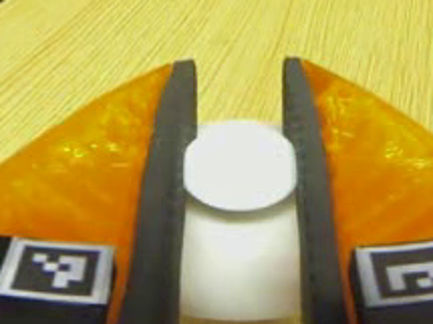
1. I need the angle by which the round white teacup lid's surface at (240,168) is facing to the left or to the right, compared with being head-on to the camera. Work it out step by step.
Normal (right, down, forward): x=-0.01, y=-0.67, z=-0.74
Result: right by 1 degree
